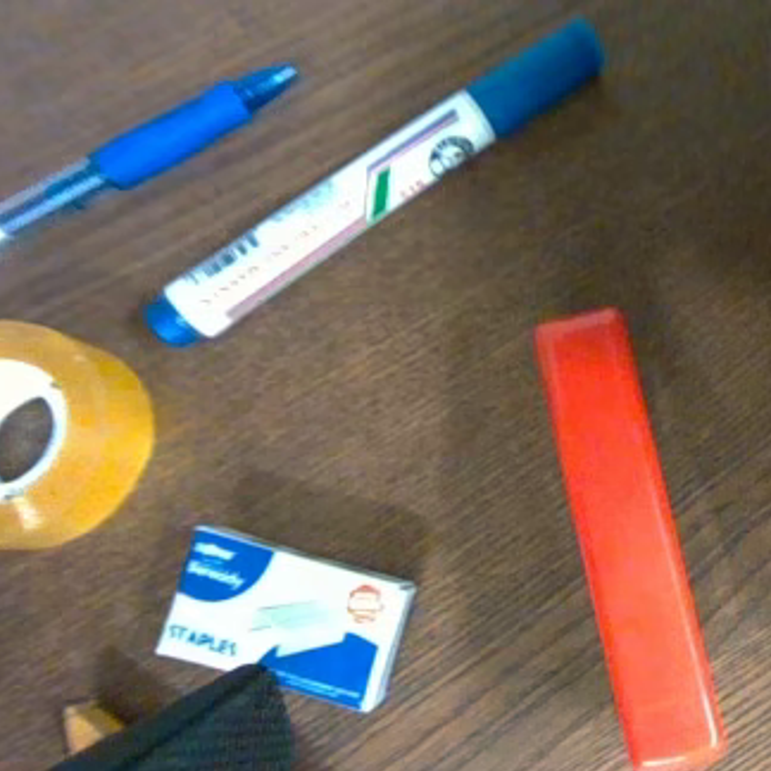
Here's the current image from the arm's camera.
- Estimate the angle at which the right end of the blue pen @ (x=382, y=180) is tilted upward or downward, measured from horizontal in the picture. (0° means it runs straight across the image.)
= up by 34 degrees
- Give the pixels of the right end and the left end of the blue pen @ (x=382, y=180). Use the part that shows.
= (x=596, y=38) and (x=155, y=334)
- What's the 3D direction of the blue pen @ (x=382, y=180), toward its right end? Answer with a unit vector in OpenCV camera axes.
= [0.79, -0.60, -0.10]
